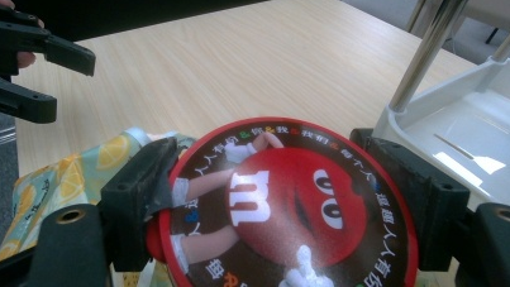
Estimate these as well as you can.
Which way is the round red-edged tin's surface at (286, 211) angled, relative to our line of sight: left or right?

Right.

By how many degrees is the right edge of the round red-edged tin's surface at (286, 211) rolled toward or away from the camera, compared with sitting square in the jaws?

Away from the camera by 4°.

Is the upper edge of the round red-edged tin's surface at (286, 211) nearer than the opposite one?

No.

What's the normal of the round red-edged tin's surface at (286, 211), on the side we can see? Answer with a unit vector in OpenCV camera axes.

x=0.10, y=-0.62, z=-0.78

